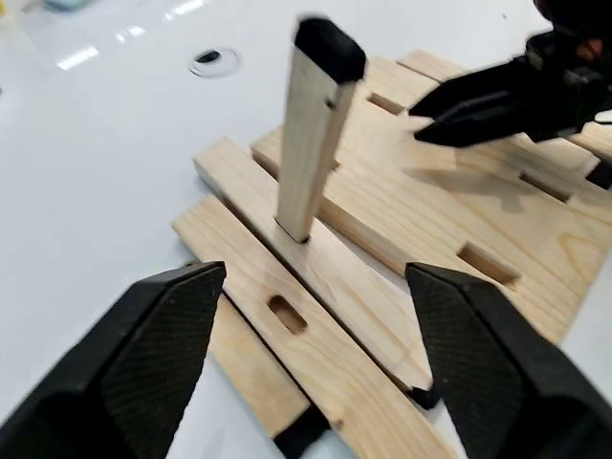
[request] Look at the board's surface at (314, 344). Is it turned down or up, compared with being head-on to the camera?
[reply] up
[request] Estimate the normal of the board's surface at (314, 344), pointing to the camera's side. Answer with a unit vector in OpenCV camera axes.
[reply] (-0.06, -0.53, -0.84)
